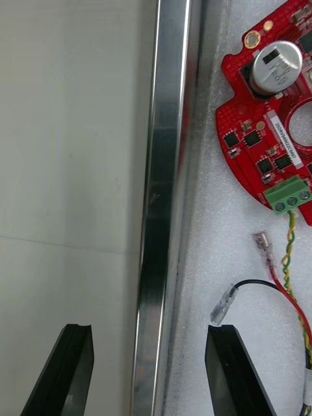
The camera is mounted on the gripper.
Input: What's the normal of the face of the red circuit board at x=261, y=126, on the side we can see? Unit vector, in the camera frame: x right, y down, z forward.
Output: x=-0.19, y=0.29, z=-0.94
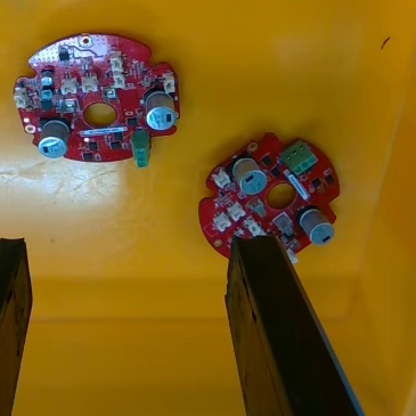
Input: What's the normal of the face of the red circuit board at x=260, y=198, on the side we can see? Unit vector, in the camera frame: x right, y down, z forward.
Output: x=0.28, y=0.57, z=-0.77
